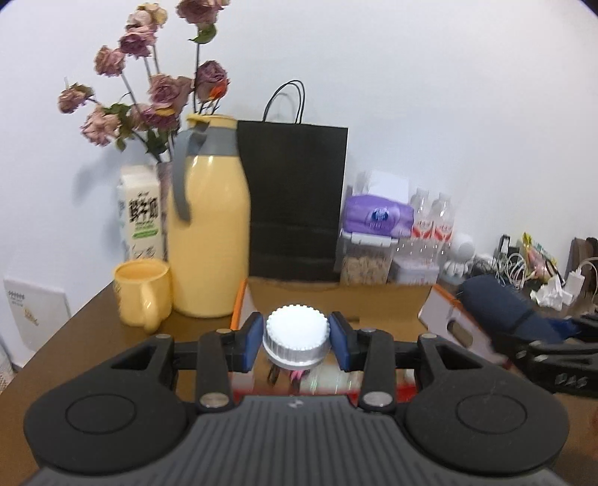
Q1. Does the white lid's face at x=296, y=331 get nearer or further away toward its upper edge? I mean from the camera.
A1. Further away.

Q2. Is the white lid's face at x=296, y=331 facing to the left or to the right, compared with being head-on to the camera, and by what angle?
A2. Left by 1 degree.

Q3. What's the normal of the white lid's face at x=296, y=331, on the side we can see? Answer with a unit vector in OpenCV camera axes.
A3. [-0.01, -0.83, -0.56]

